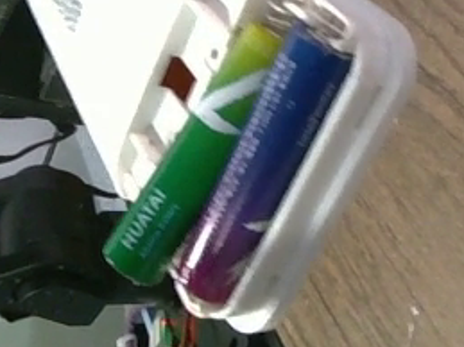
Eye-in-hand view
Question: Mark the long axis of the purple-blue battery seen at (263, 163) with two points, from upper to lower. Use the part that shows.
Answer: (327, 34) and (196, 297)

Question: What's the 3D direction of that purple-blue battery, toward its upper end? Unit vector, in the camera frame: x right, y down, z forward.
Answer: x=0.40, y=-0.82, z=-0.42

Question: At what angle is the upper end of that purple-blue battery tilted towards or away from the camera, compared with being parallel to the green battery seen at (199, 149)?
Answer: 10° towards

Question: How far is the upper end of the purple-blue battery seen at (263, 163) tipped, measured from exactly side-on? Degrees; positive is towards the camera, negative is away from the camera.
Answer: 24

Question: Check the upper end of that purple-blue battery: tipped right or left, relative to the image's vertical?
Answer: right

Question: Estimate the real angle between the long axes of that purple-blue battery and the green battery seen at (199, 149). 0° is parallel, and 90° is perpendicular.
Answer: 11°

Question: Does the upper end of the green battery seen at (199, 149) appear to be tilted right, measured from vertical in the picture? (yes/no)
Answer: yes

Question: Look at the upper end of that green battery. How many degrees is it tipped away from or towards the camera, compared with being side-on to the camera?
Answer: 15° towards

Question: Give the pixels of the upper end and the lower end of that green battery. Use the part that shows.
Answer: (269, 28) and (125, 277)

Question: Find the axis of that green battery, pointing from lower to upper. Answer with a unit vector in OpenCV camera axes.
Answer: x=0.49, y=-0.83, z=-0.26

